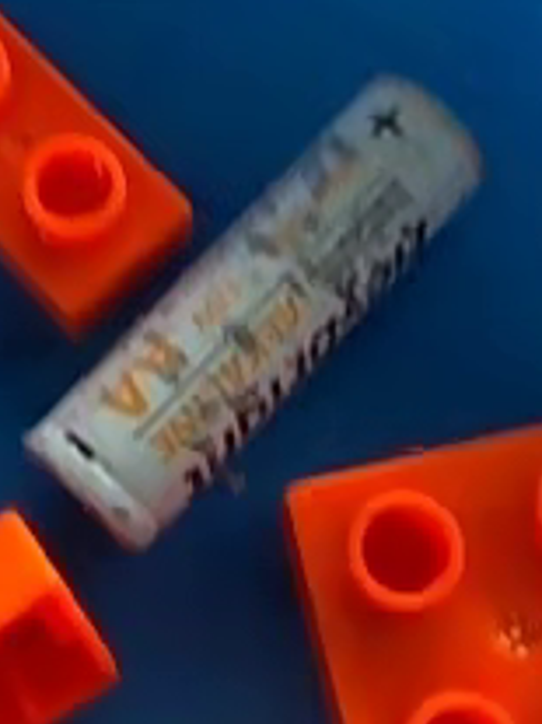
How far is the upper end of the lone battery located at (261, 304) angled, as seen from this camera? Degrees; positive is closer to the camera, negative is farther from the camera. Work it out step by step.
Ends: upper (449, 109); lower (74, 497)
Axis, lower to upper (right, down, forward): [0.66, -0.69, 0.30]
Result: -20
